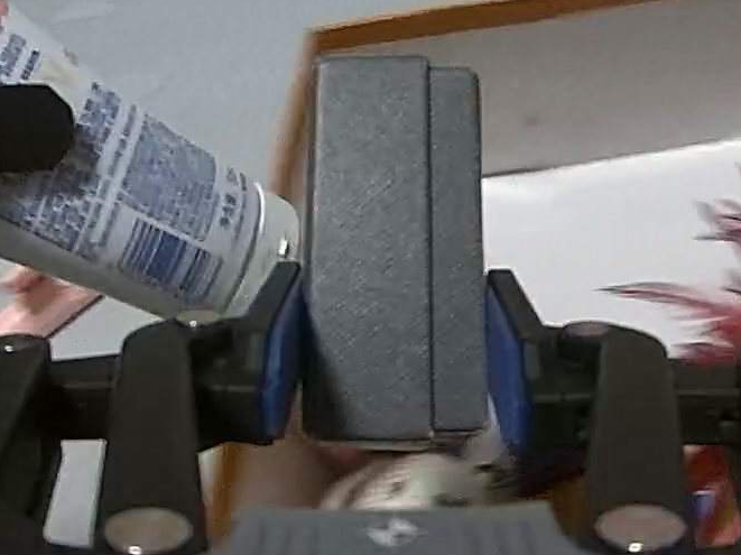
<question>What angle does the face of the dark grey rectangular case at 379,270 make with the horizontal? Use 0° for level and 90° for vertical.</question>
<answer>27°.</answer>
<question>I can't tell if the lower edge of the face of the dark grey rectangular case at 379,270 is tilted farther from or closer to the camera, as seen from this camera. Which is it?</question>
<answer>Closer.</answer>
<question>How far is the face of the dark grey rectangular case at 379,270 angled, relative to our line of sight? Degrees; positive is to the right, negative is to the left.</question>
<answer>1</answer>
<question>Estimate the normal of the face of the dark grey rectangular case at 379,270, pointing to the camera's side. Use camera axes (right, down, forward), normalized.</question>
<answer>[0.01, -0.24, -0.97]</answer>
